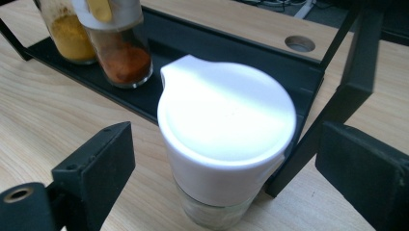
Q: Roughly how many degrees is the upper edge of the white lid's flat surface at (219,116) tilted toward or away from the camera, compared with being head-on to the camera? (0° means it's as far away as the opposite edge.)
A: Away by 36 degrees.
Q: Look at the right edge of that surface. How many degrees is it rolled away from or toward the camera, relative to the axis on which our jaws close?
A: Away by 1 degree.
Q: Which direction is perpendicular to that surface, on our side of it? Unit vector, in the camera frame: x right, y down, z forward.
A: (0.03, -0.59, -0.81)
